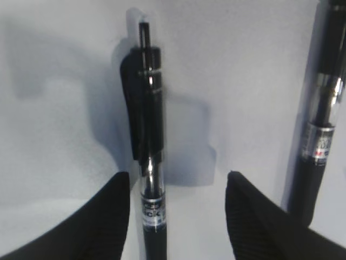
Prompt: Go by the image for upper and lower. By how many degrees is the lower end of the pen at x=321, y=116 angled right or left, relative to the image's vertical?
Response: 11 degrees left.

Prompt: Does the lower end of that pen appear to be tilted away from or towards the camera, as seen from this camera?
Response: Away from the camera.

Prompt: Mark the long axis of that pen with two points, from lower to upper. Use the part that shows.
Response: x=300, y=223 and x=343, y=0

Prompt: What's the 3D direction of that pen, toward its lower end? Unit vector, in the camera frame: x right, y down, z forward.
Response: [0.02, 0.91, 0.40]

